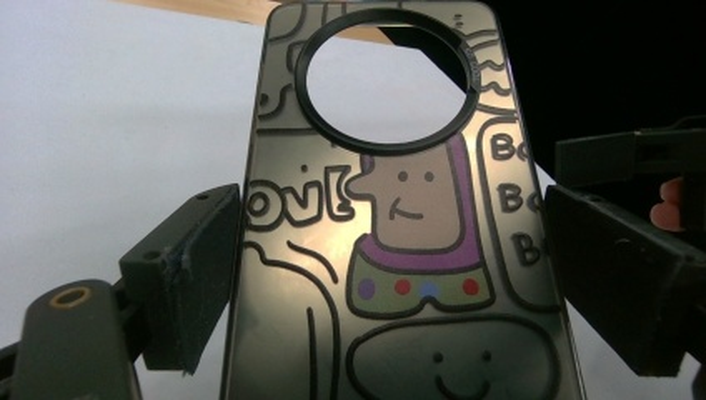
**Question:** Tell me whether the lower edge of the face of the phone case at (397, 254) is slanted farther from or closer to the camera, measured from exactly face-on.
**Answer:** Closer.

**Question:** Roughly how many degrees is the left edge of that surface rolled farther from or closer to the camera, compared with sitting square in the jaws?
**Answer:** 1 deg farther.

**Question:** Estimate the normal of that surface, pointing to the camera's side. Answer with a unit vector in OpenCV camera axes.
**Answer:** (-0.01, -0.41, -0.91)

